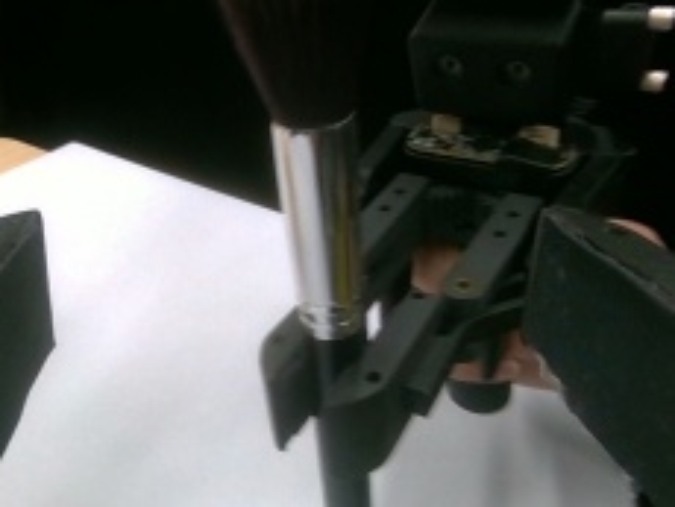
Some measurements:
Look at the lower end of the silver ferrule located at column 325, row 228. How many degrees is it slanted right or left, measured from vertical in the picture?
6° right.

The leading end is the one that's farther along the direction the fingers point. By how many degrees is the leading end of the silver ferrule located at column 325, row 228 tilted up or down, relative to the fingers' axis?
72° down.

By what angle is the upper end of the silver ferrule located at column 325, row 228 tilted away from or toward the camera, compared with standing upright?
12° toward.

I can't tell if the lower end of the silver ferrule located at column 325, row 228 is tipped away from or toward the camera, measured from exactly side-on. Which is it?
Away.

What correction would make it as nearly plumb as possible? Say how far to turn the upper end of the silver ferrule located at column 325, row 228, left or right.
Turn it 15° right.

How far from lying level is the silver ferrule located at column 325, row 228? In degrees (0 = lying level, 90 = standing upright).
71°.

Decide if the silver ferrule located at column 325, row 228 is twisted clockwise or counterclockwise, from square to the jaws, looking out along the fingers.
Counterclockwise.

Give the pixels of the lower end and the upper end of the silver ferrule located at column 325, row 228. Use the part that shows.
column 337, row 338 and column 314, row 119

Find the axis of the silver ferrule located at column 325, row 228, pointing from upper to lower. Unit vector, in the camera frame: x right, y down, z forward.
[0.07, 0.76, 0.65]

